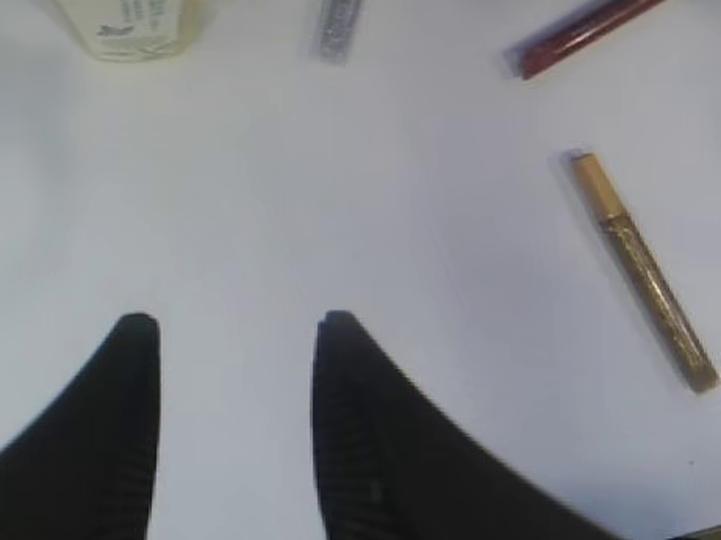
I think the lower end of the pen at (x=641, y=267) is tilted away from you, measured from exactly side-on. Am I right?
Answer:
yep
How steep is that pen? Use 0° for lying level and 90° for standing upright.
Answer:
0°
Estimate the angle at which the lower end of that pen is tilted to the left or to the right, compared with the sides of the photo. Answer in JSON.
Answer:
{"direction": "right", "degrees": 29}
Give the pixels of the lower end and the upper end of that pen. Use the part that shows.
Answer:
(x=708, y=390) and (x=579, y=155)
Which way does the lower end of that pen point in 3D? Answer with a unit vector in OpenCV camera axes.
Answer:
x=0.46, y=0.87, z=0.17
